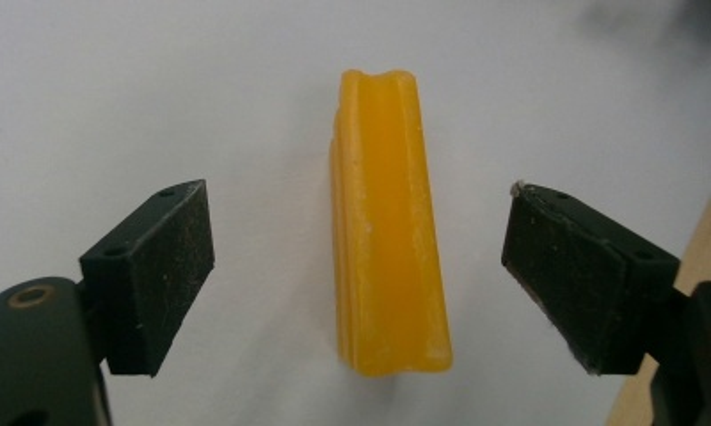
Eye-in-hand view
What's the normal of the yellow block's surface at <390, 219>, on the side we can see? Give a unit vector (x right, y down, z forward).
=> x=0.16, y=-0.30, z=-0.94
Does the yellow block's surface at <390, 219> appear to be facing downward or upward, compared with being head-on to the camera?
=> upward
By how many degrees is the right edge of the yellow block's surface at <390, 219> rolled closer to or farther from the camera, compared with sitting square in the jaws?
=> 6° farther from the camera
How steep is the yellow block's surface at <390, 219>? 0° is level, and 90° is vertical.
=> 2°
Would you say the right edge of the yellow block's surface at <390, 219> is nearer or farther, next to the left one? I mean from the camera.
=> farther
